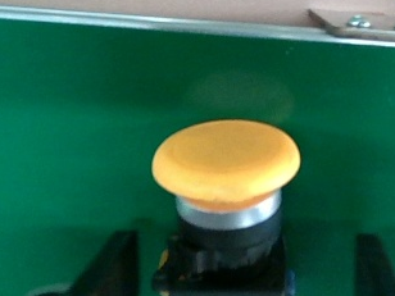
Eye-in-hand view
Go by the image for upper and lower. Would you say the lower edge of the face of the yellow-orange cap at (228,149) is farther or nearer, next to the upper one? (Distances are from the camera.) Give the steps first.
Normal (right, down, forward): (-0.05, -0.87, -0.49)
Result: nearer

